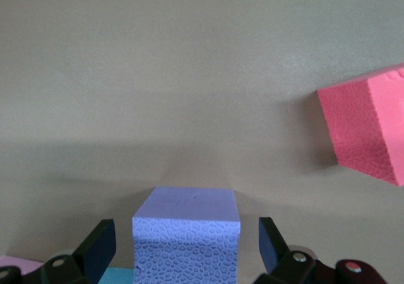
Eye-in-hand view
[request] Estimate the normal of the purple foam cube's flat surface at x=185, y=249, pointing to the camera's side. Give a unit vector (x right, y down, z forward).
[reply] x=-0.03, y=0.13, z=-0.99
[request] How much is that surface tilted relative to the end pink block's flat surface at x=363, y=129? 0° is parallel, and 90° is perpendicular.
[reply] 89°
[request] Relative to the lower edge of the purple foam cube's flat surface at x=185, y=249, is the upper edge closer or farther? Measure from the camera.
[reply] closer
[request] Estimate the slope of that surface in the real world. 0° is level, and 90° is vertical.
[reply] 1°
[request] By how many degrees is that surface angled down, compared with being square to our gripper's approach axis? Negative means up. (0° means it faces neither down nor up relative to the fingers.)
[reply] -1
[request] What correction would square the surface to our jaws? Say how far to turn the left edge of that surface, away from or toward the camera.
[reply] turn it toward the camera by 2°
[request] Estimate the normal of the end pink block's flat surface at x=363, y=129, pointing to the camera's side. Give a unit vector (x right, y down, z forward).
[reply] x=-0.95, y=0.32, z=0.05
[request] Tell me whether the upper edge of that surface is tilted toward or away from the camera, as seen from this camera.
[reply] toward
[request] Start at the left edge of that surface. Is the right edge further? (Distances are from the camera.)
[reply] no
